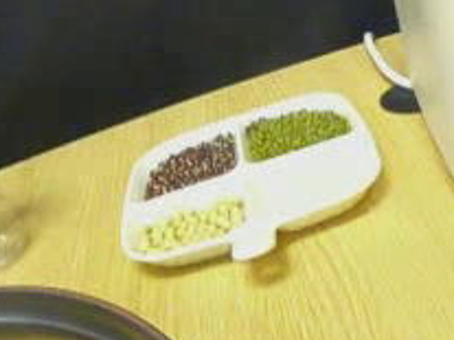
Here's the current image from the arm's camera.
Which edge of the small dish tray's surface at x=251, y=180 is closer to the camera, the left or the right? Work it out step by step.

Normal (right, down, forward): x=-0.38, y=-0.82, z=-0.44
Result: the right edge

